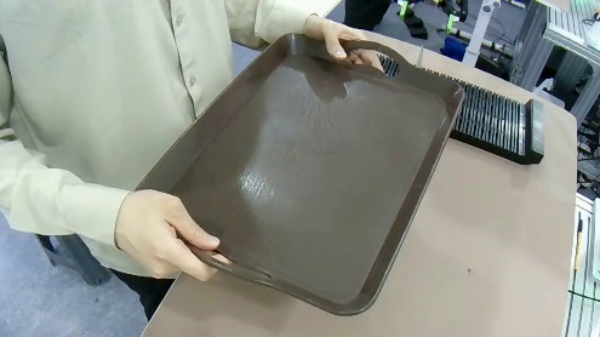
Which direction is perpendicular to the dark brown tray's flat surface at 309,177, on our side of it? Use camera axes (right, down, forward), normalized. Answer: [-0.05, -0.64, -0.76]
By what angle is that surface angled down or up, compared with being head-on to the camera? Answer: Up by 39 degrees
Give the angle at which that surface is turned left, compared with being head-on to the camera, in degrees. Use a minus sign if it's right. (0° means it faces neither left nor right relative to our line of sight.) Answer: 2
